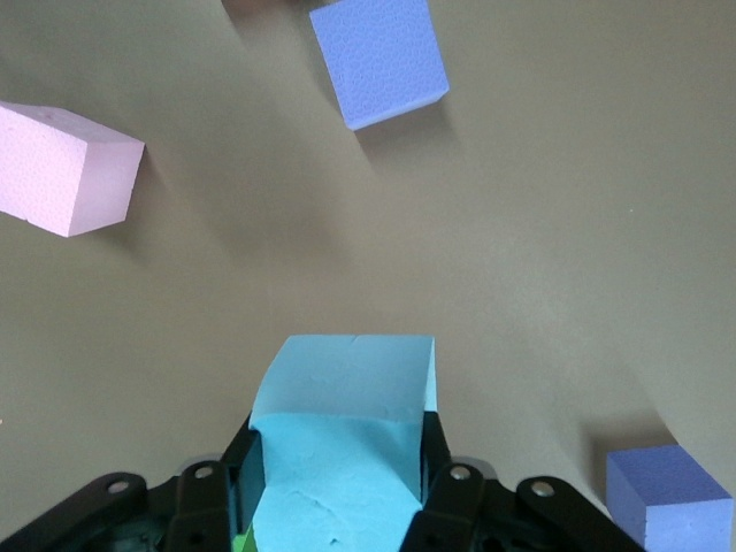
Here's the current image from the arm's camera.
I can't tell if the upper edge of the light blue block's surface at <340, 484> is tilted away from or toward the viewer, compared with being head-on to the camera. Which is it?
toward the viewer

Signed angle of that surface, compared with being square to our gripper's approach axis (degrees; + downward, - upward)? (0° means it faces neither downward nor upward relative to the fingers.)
10

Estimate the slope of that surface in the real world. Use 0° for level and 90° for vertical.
7 degrees

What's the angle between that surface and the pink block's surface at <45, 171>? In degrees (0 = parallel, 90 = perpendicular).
8 degrees

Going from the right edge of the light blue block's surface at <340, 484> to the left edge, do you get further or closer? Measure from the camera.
further

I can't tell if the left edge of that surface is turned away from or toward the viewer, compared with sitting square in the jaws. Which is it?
away from the viewer

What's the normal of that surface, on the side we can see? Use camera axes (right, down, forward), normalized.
[-0.16, 0.24, -0.96]

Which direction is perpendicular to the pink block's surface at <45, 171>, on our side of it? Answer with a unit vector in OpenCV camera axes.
[-0.02, 0.27, -0.96]

